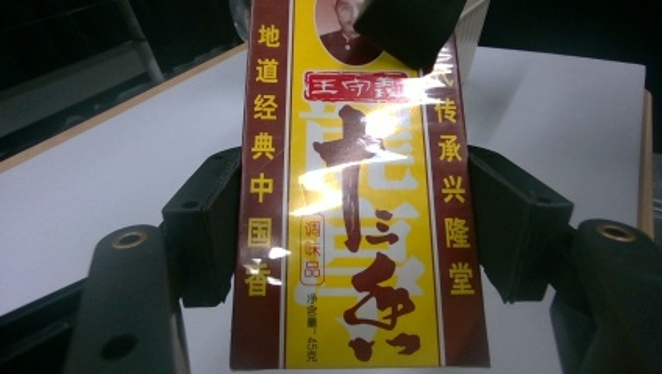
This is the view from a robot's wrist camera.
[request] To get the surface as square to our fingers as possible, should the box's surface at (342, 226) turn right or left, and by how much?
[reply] Turn it left by 4°.
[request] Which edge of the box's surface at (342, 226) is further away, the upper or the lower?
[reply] Upper.
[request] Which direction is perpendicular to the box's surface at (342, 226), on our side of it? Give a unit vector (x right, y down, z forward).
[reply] [0.06, -0.27, -0.96]
